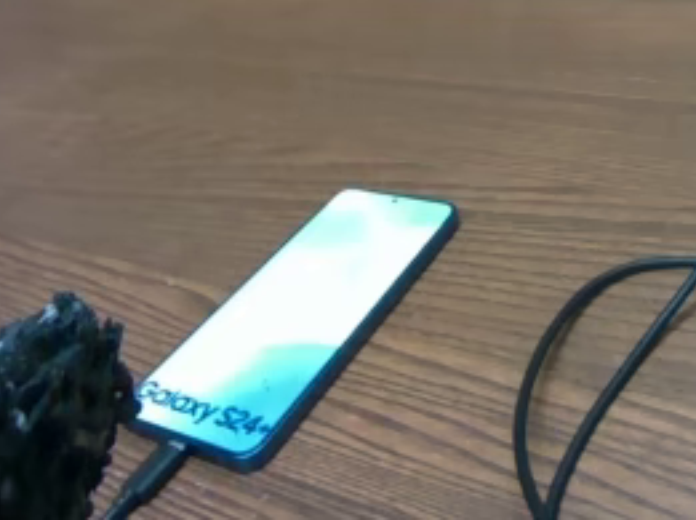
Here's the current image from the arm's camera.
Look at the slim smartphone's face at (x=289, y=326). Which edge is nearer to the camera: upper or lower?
lower
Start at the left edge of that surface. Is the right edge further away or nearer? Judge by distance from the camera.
nearer
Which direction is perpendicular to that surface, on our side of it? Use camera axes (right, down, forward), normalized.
(-0.26, -0.78, -0.58)
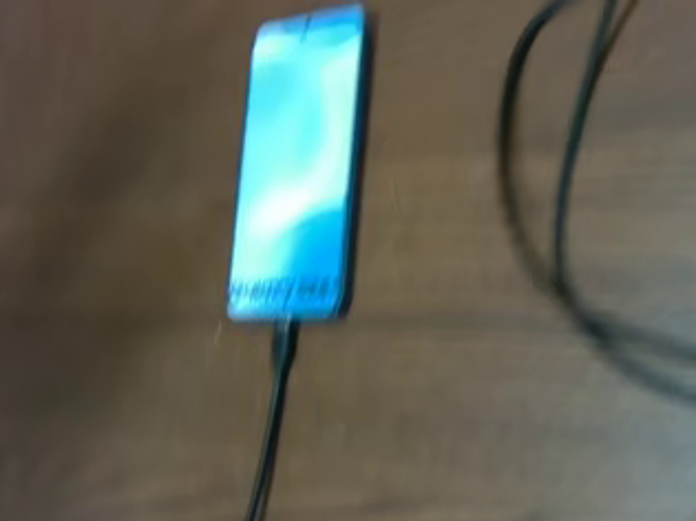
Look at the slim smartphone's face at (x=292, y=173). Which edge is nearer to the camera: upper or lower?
lower
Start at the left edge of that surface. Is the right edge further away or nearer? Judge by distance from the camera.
nearer
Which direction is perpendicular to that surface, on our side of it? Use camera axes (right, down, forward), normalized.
(-0.60, -0.23, -0.77)
